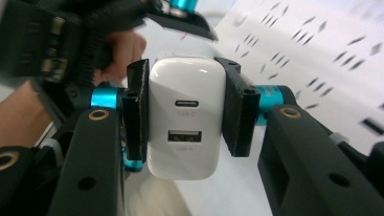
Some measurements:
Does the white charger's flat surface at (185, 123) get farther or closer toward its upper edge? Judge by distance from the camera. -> closer
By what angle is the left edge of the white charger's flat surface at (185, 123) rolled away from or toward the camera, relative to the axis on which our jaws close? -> away by 3°
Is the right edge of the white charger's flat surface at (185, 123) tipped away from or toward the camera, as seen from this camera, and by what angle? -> away by 3°
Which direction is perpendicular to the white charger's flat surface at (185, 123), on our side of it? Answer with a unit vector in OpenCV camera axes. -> (0.07, 0.30, -0.95)
